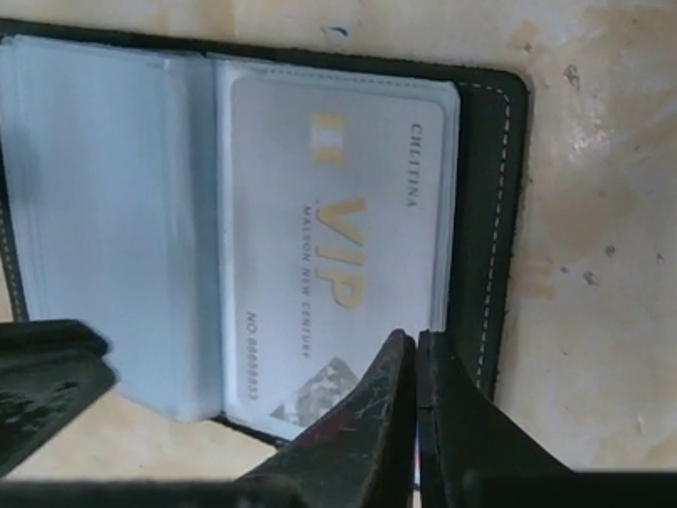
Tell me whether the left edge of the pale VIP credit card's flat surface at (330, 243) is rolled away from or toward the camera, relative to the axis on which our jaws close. Away from the camera
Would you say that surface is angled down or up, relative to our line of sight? Down
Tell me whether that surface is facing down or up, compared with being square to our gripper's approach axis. Up
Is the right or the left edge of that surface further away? The left edge
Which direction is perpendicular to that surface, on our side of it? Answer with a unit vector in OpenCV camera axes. (-0.49, 0.27, -0.83)
